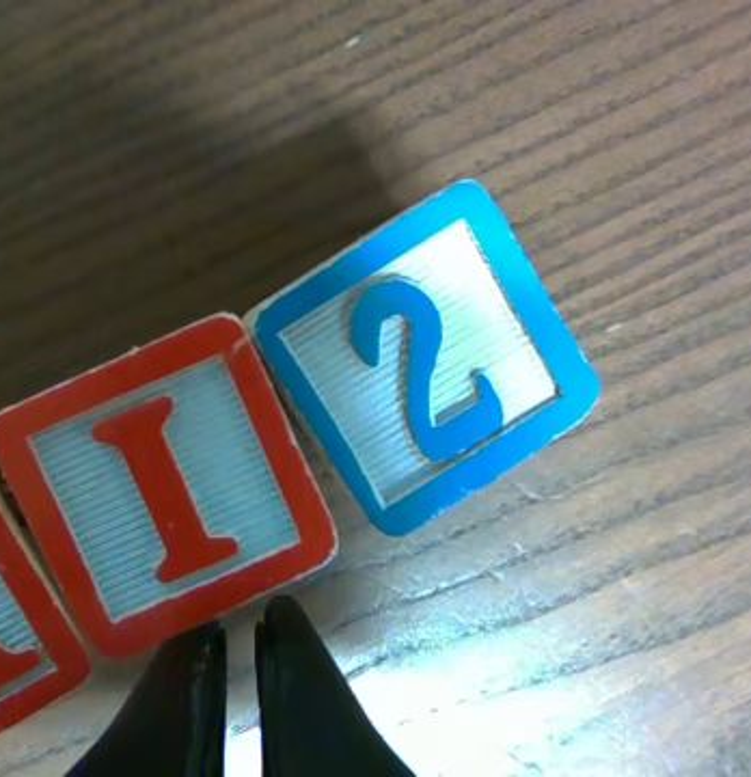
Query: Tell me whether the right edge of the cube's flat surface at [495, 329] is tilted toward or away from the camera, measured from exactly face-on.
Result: Away from the camera.
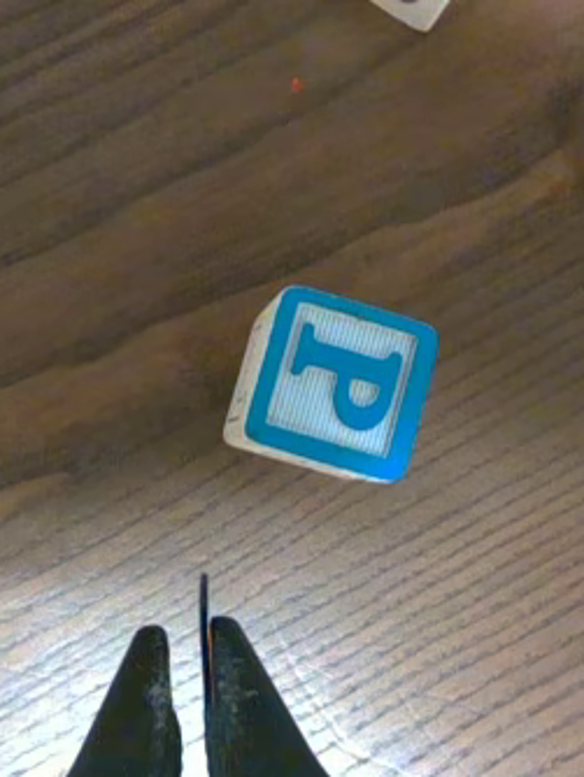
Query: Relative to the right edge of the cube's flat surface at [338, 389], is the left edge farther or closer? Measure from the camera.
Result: Closer.
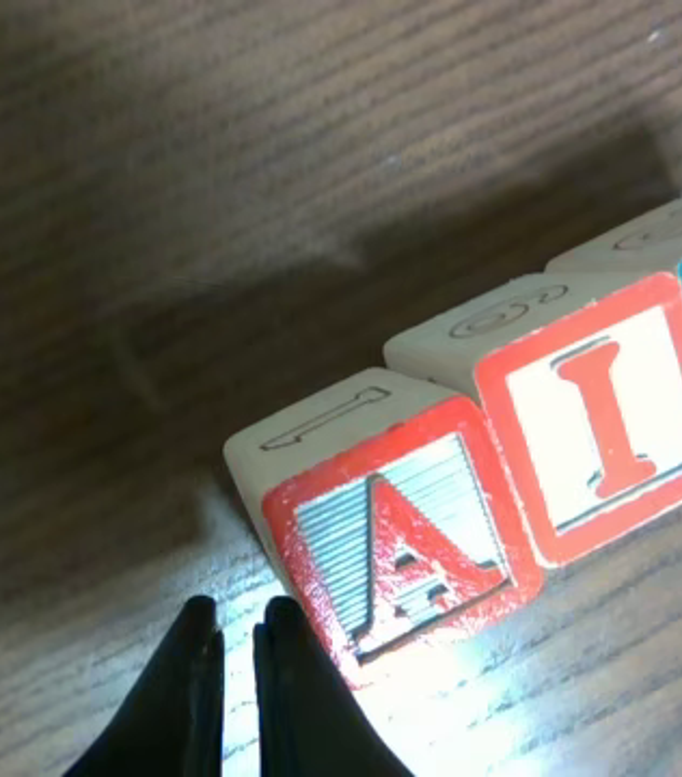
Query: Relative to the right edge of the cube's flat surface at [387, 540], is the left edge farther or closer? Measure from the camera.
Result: Closer.
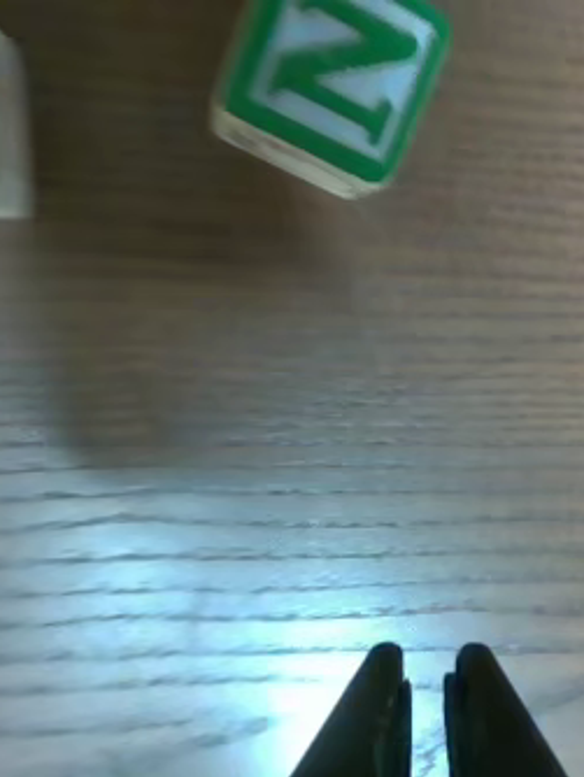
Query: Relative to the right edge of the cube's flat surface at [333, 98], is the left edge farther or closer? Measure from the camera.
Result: Closer.
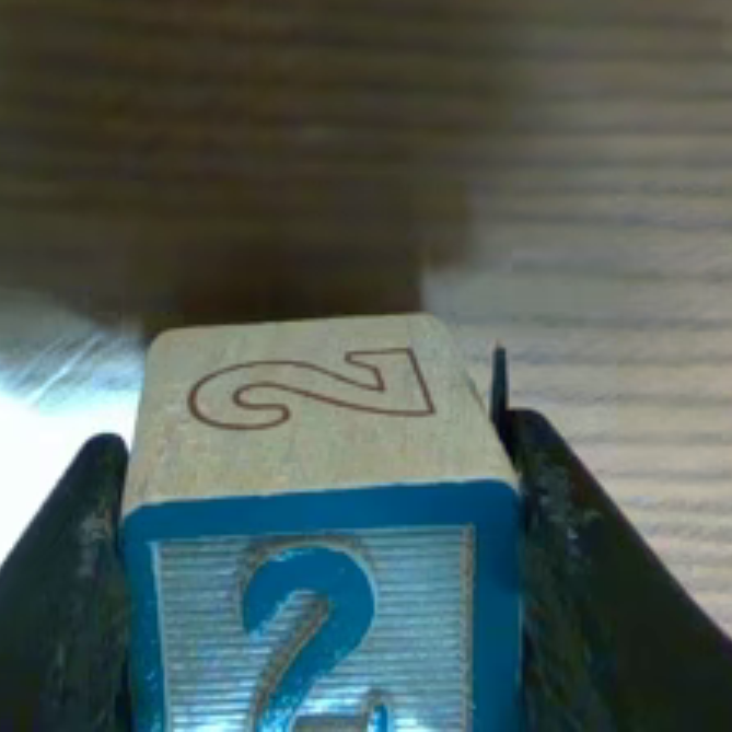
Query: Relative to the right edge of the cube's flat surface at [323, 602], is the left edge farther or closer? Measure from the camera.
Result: Closer.
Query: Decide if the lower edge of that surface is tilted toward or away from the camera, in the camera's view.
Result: Away from the camera.
